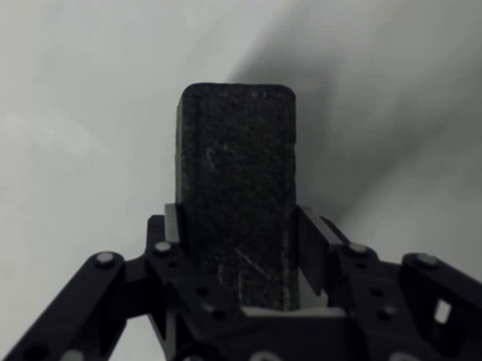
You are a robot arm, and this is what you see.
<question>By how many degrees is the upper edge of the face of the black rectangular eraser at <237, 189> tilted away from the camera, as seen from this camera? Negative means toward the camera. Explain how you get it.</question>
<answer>Normal (right, down, forward): [0.17, -0.10, -0.98]
Result: 5</answer>
